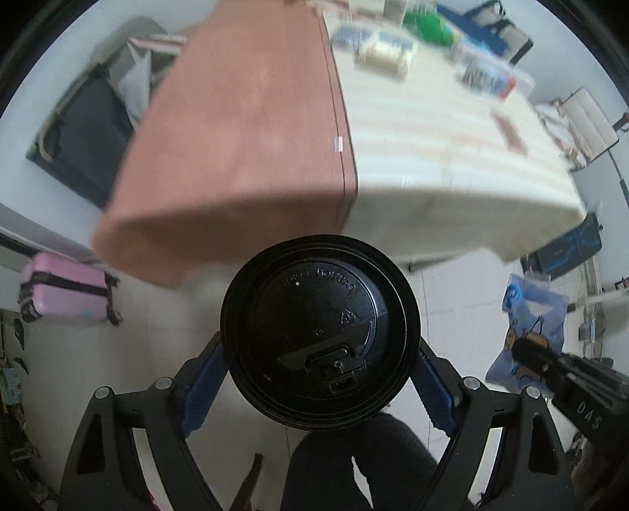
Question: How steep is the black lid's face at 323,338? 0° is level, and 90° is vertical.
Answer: 4°

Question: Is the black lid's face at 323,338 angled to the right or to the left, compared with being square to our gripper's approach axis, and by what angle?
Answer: 3° to the left

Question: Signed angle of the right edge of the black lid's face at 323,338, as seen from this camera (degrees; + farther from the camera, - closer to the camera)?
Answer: 0

